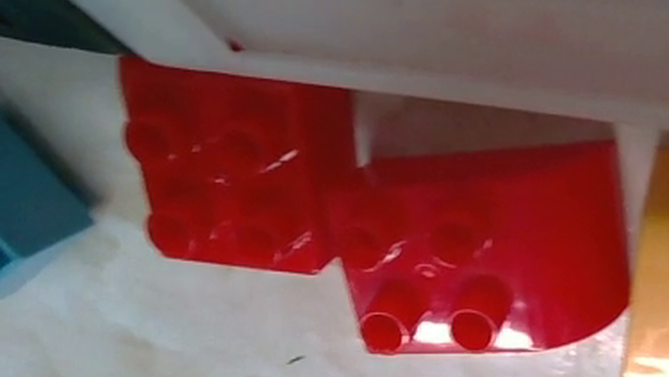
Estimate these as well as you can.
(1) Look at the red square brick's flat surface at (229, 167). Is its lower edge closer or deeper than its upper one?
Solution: Deeper
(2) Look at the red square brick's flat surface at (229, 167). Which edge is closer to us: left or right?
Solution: Right
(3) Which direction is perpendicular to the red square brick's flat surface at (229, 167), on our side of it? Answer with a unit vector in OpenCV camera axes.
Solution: [-0.46, 0.30, -0.84]
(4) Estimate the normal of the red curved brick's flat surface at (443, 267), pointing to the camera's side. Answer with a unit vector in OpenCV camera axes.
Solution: [-0.42, 0.26, -0.87]
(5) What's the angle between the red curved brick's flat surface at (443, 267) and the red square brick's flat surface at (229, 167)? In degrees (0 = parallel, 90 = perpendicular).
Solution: 4°
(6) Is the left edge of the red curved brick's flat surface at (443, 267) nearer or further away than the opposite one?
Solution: Further away
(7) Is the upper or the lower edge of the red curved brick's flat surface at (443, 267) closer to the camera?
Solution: Upper
